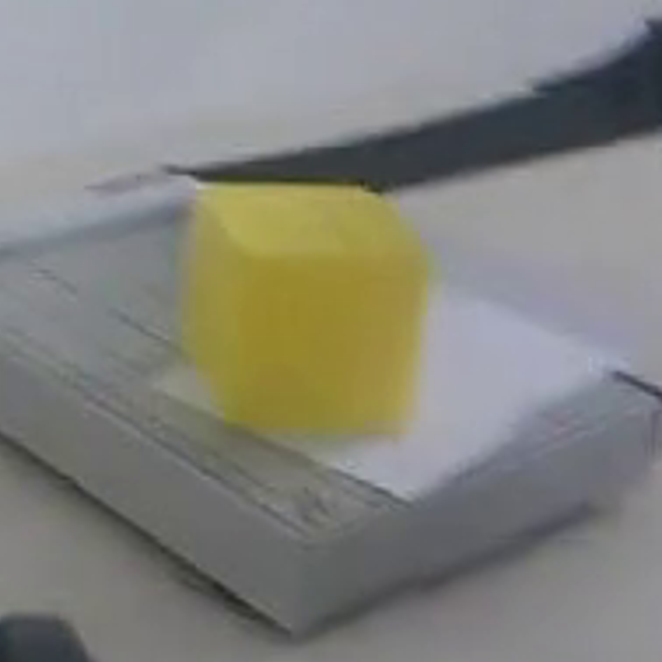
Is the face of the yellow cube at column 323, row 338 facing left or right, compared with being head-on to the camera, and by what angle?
Right by 18 deg
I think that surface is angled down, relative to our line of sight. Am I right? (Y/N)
Y
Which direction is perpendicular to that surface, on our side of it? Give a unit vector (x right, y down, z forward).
x=0.28, y=0.42, z=-0.86
